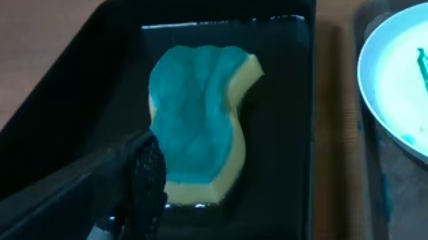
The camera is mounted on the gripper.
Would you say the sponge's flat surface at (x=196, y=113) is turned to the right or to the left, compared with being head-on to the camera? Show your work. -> Normal (right, down, forward): (-0.20, -0.67, -0.71)
Result: to the left
